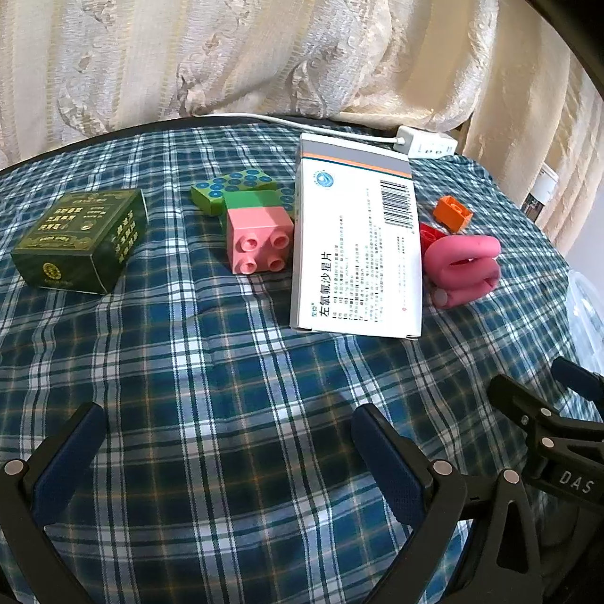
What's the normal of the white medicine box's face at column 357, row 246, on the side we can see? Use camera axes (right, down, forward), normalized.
(0.18, -0.11, -0.98)
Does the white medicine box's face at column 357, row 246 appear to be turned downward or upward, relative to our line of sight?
upward
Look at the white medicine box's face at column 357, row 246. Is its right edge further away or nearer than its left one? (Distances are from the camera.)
further away
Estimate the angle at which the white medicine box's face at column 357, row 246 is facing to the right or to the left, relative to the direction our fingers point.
to the left by 5°
